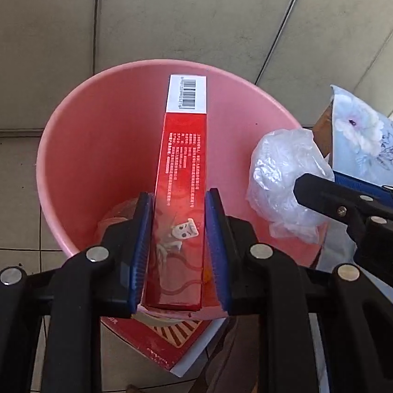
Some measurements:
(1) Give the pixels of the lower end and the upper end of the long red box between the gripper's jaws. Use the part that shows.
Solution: (171,310) and (188,75)
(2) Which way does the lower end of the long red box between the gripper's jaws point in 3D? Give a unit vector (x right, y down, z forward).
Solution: x=-0.03, y=0.89, z=-0.45
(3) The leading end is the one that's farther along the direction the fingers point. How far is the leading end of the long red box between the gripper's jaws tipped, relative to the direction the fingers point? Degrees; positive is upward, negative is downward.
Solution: 35
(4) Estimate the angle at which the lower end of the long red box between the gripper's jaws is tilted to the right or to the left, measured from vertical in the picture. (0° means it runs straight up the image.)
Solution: left by 4°
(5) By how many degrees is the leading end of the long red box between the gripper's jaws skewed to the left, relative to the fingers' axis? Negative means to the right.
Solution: -5
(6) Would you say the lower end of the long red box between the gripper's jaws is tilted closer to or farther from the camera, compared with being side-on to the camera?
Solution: closer
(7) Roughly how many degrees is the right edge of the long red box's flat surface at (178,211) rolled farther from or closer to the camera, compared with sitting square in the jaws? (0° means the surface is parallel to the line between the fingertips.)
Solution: closer by 2°
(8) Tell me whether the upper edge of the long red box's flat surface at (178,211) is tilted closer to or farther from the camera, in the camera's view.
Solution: farther
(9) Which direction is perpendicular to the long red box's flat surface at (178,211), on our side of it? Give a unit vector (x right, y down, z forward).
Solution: x=0.02, y=-0.45, z=-0.89
